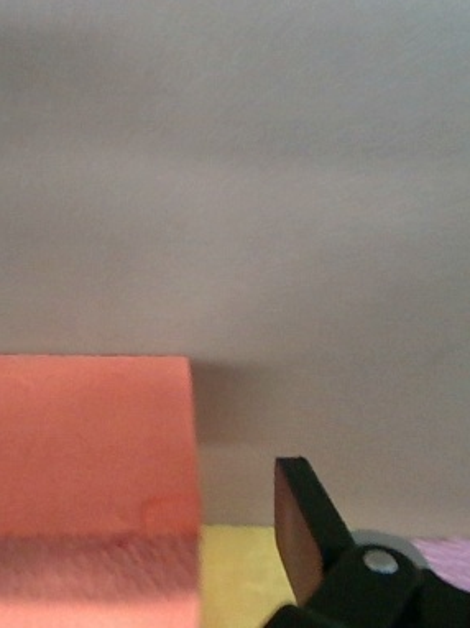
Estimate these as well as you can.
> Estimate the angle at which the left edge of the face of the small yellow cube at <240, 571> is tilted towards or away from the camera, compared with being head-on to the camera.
Towards the camera by 7°.
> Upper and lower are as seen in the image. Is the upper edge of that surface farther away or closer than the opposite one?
Farther away.
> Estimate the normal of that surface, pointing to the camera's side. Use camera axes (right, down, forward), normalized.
(0.07, -0.90, -0.43)
